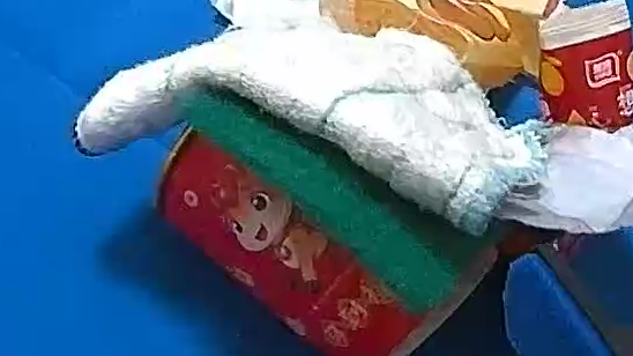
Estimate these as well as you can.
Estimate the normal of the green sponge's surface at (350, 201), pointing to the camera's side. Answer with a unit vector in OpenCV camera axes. (-0.01, -0.31, -0.95)
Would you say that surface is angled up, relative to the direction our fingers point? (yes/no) yes
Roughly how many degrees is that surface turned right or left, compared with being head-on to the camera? 2° right
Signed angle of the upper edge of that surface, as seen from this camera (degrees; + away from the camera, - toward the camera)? 16
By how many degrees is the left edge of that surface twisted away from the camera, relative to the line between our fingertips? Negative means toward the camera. 9
